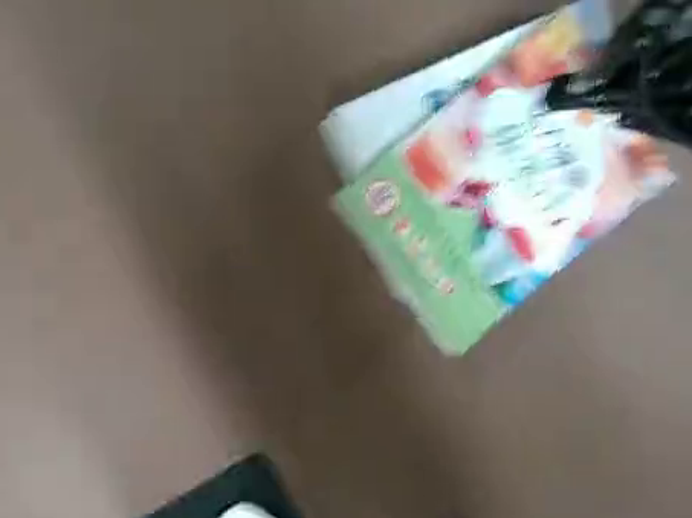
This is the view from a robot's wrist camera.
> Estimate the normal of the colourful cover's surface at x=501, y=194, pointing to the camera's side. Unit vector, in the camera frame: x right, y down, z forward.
x=0.31, y=-0.04, z=-0.95
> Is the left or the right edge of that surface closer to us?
The left edge.
